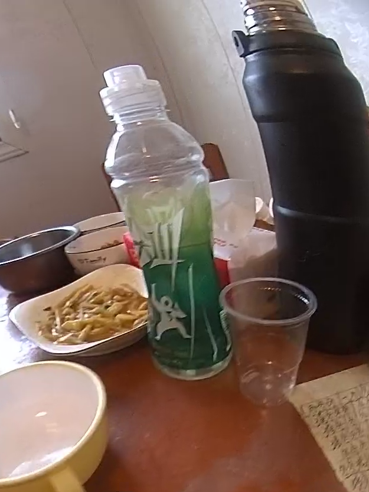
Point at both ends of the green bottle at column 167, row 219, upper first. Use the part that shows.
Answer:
column 122, row 66 and column 189, row 379
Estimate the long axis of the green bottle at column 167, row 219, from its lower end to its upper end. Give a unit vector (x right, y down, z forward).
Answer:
[-0.13, -0.97, -0.21]
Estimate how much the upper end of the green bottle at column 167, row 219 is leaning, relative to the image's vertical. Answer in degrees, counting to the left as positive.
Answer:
12
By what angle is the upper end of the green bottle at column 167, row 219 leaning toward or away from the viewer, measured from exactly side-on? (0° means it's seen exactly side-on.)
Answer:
9 deg toward the viewer.
